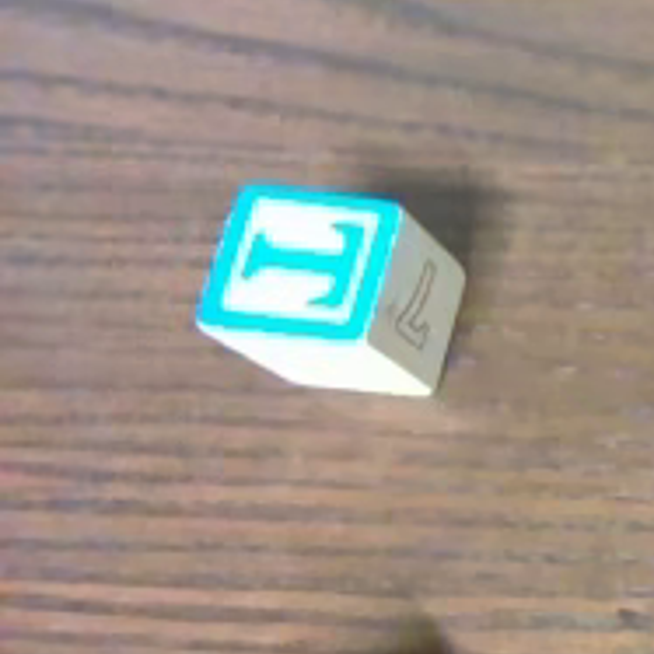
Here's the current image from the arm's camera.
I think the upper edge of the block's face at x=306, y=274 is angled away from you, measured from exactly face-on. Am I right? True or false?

true

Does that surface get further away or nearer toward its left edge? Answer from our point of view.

further away

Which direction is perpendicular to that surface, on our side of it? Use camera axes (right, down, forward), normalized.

[-0.41, -0.42, -0.81]

